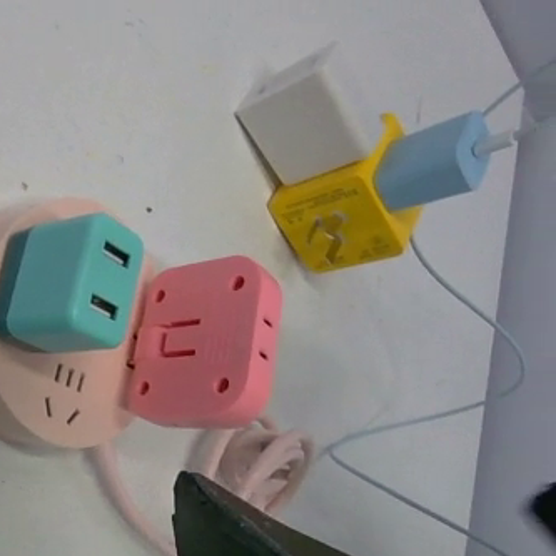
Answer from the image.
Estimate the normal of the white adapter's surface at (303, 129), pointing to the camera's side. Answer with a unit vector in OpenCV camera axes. (-0.35, 0.64, -0.69)
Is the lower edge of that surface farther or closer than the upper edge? Farther
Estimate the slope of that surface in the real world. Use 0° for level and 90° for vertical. 90°
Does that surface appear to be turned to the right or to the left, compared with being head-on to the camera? Left
